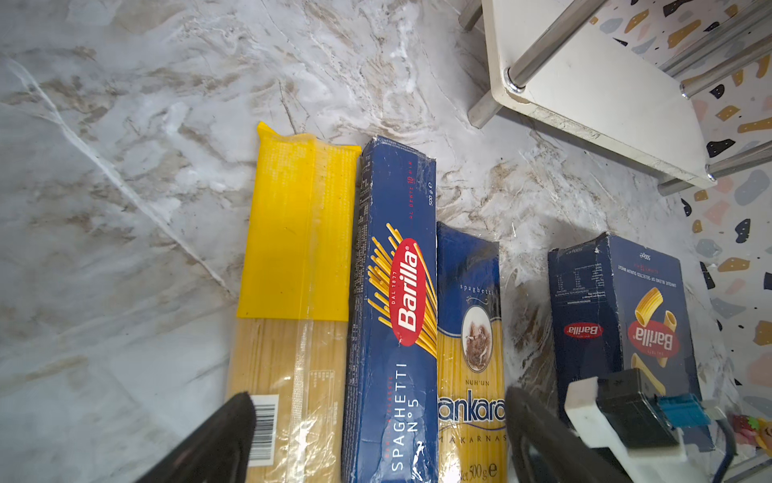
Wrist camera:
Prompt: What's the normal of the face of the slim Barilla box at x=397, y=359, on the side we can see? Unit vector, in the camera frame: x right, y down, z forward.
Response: (0.37, -0.26, -0.89)

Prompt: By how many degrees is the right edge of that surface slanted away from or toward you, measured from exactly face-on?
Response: away by 24°

